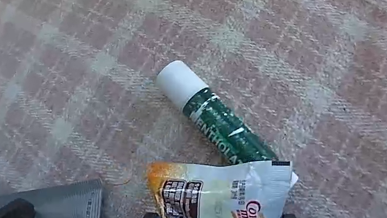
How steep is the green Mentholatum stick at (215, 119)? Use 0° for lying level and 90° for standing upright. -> 4°
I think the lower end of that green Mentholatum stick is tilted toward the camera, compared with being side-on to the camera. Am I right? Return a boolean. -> true
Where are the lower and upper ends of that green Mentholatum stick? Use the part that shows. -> (265, 171) and (164, 67)
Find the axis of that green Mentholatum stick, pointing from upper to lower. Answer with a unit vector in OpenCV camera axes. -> x=0.64, y=0.67, z=-0.38
